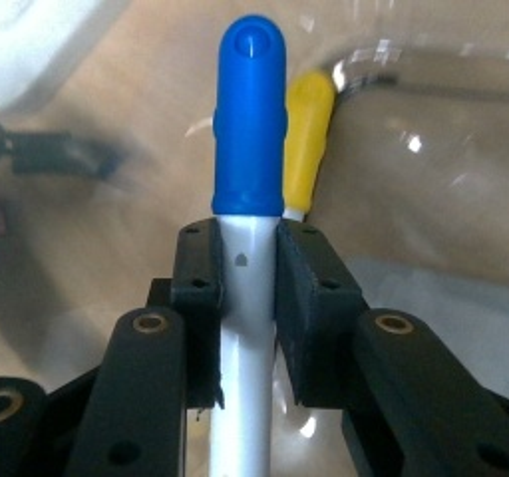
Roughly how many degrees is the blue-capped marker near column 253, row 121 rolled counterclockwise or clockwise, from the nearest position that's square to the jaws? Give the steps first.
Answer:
Ends: upper column 255, row 16; lower column 252, row 215
Axis, lower to upper (right, down, forward): x=0.02, y=-0.99, z=-0.11
Fingers: x=-0.11, y=-0.31, z=0.94
Result: 0°
